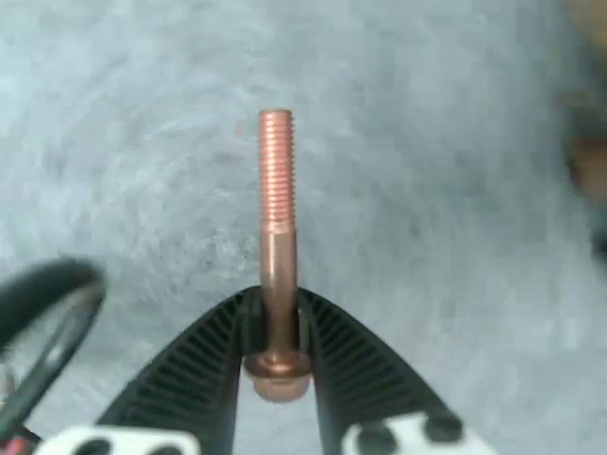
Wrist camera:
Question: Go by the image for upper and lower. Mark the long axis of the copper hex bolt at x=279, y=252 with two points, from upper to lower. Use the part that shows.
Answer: x=275, y=109 and x=283, y=401

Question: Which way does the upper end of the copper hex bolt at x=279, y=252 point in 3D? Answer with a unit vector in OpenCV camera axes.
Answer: x=-0.01, y=-0.97, z=-0.25

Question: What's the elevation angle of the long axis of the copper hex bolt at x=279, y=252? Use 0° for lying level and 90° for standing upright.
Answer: 10°

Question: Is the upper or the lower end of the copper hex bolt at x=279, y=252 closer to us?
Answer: upper

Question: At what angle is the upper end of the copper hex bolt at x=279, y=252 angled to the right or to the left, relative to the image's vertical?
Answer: left by 2°

